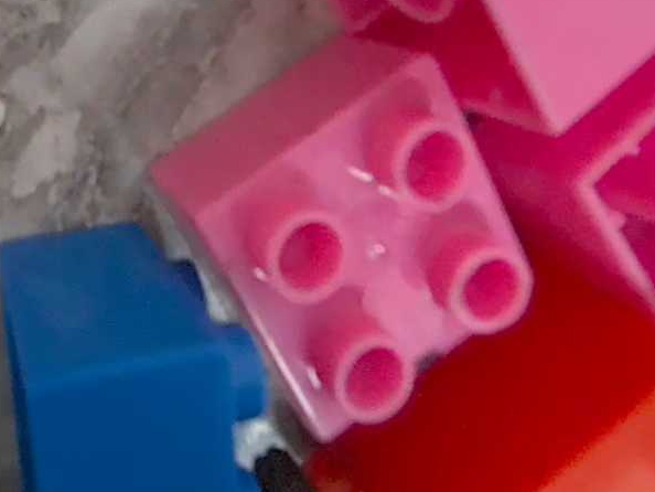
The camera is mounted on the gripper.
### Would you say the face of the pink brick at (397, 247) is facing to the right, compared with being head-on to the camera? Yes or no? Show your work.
Normal (right, down, forward): x=0.45, y=0.36, z=-0.81
Result: Yes

